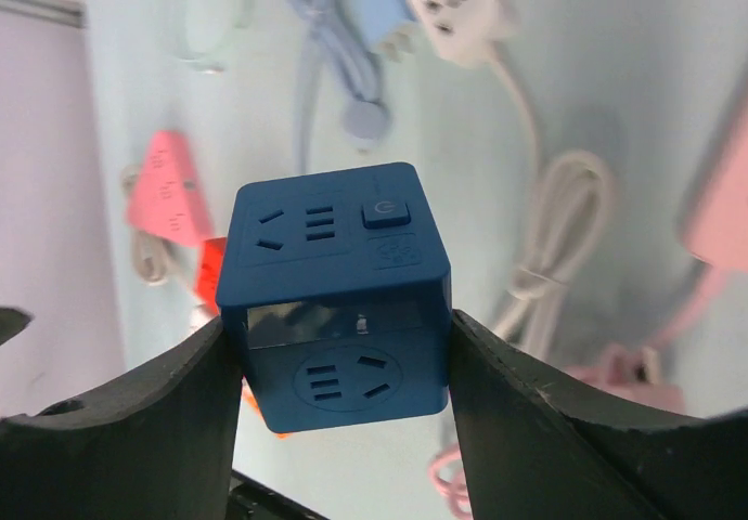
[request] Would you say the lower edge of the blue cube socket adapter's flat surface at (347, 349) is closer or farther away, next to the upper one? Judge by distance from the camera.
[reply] farther away
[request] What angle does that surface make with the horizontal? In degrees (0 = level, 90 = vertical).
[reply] 50°
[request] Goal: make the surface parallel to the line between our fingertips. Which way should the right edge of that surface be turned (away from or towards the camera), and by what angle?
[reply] turn it 3° towards the camera
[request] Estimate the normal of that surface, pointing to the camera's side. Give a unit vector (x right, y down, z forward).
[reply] [0.10, 0.56, -0.82]
